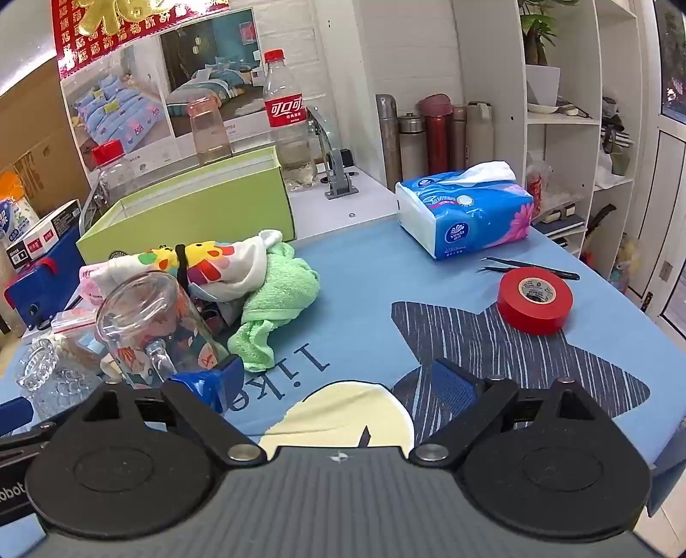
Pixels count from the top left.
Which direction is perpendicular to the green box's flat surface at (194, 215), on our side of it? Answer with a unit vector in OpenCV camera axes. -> x=0.23, y=0.53, z=-0.82
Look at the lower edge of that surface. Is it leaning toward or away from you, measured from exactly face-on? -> Away from me
